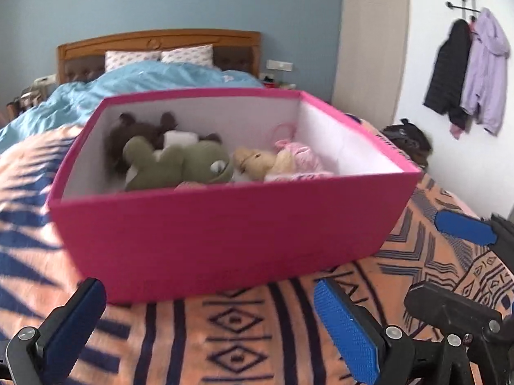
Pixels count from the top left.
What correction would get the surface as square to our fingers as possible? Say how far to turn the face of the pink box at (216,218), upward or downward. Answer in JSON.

{"turn": "up", "degrees": 25}

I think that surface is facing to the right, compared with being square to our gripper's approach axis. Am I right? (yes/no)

yes

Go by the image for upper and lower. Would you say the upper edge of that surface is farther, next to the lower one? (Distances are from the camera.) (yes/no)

no

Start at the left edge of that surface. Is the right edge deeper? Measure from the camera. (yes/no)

yes

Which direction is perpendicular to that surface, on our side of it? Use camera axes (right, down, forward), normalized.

(0.34, 0.58, -0.74)

